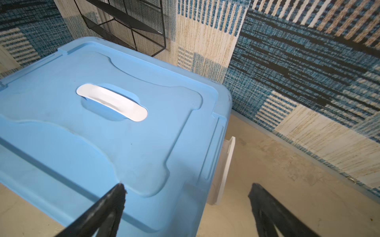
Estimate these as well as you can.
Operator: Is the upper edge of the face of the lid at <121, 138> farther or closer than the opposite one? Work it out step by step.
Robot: Normal (right, down, forward): (0.11, -0.60, -0.80)
Result: farther
